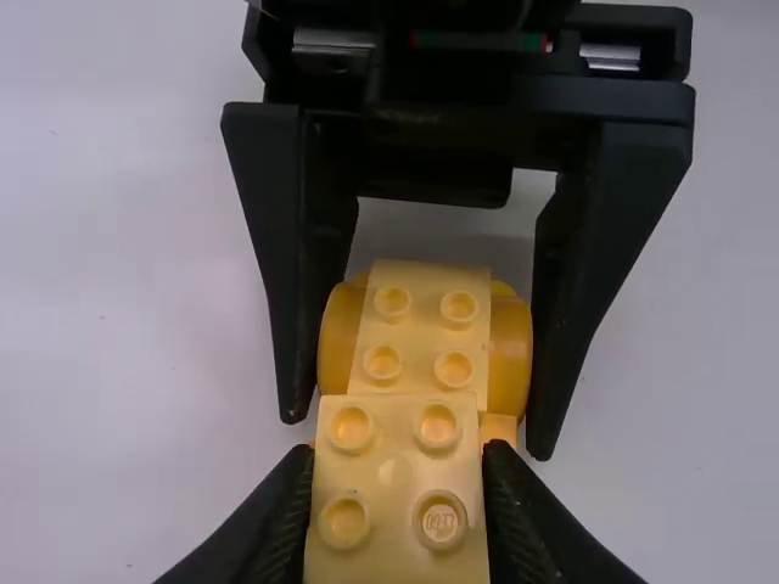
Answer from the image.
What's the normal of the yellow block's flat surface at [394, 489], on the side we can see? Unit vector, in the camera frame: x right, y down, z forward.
x=-0.03, y=-0.61, z=-0.79
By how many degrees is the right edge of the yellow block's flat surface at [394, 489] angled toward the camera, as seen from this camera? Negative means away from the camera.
1
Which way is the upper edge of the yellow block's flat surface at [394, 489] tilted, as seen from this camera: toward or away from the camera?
away
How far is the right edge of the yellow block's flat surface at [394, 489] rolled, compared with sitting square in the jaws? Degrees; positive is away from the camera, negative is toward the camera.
0
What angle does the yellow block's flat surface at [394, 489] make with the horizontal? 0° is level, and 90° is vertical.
6 degrees
